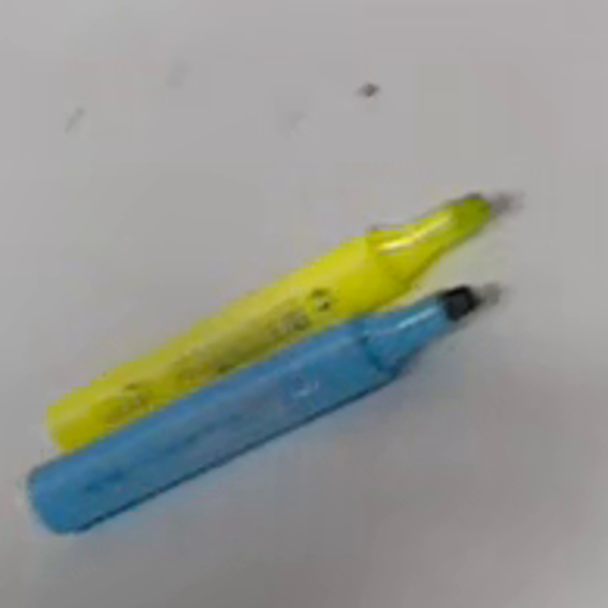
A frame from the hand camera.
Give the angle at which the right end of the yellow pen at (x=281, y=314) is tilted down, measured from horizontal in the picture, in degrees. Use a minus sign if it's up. -27
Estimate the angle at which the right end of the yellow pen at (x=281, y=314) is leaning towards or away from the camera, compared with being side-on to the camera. Towards by 30°.
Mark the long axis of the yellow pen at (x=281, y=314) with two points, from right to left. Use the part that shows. (x=501, y=203) and (x=47, y=433)
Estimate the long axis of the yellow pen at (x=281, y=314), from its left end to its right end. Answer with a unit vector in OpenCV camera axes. [0.79, -0.39, -0.48]
